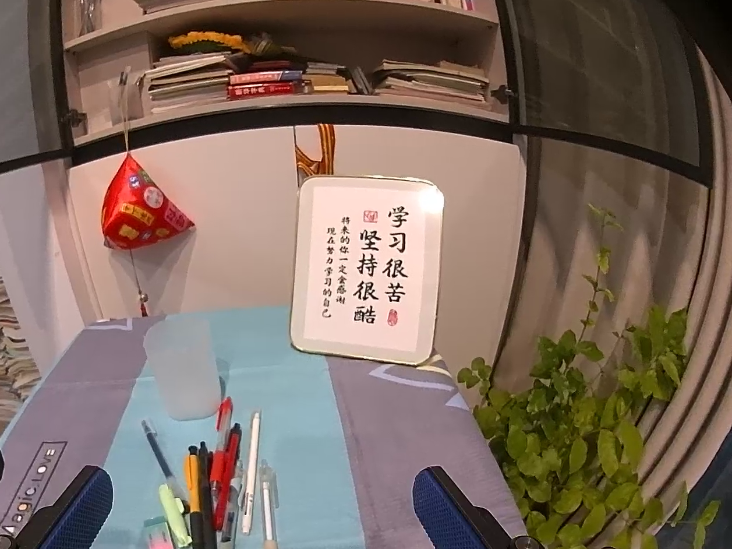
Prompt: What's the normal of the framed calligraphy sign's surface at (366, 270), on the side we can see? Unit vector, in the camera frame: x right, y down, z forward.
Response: [-0.08, -0.08, -0.99]

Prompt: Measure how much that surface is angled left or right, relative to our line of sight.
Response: left by 4 degrees

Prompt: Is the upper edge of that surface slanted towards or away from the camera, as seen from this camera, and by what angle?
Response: away by 6 degrees

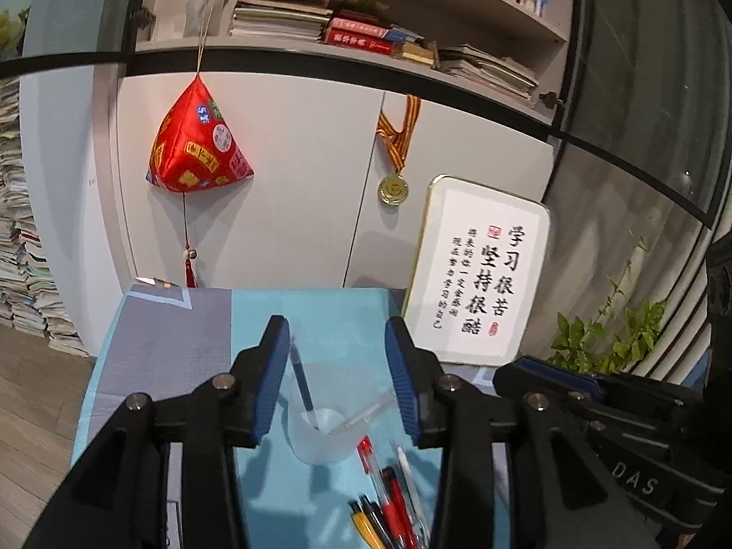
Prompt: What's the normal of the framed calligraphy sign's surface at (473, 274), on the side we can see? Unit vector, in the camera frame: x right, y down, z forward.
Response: [0.07, 0.18, -0.98]

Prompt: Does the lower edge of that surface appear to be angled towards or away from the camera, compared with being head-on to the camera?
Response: away

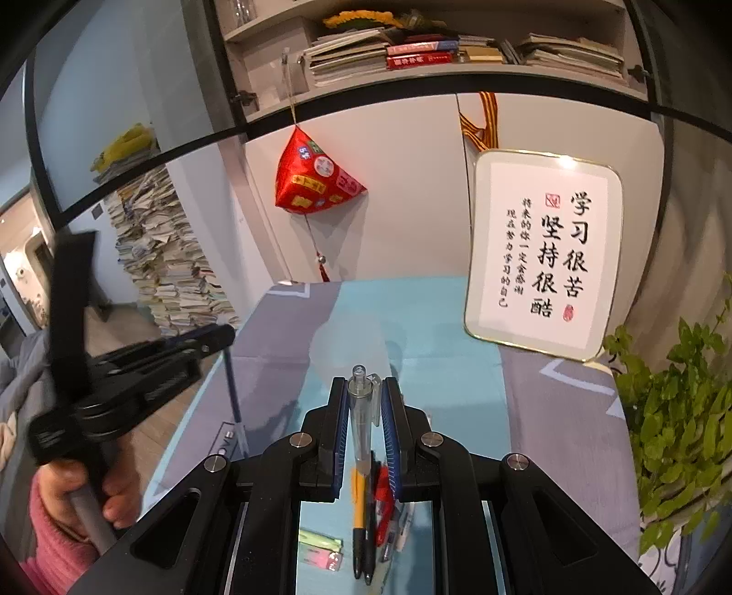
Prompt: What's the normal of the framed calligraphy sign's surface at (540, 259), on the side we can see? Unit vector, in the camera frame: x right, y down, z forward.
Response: [-0.55, 0.21, -0.81]

